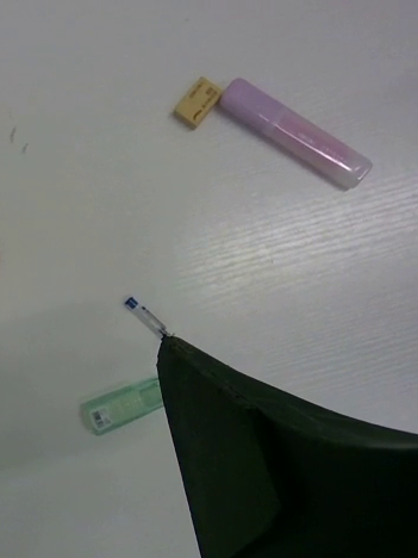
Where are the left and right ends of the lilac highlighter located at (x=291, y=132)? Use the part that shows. (x=224, y=90) and (x=364, y=177)
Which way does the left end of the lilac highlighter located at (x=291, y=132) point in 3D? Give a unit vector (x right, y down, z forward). x=-0.80, y=-0.58, z=-0.15
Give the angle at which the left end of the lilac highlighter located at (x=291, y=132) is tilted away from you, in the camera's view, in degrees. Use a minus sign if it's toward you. -6
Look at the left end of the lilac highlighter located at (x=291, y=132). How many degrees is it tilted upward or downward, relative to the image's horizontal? 32 degrees upward
